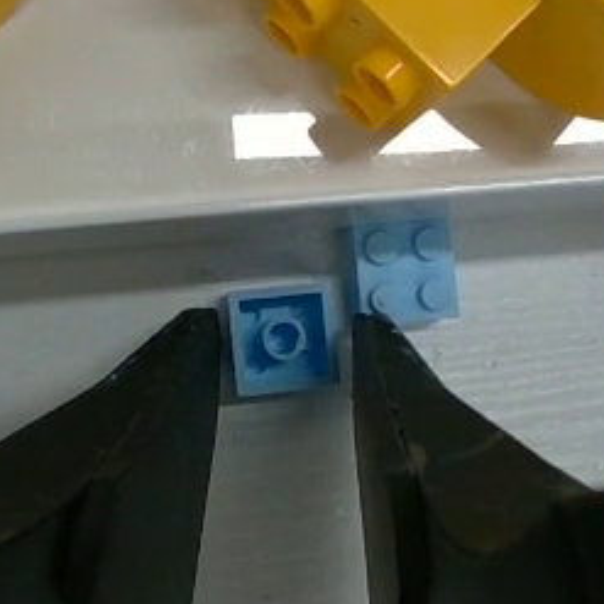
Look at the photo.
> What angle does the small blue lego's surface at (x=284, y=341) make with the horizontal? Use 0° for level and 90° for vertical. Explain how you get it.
Normal (right, down, forward): (0.13, 0.03, -0.99)
Up: (0.13, 0.03, -0.99)
Result: 0 degrees.
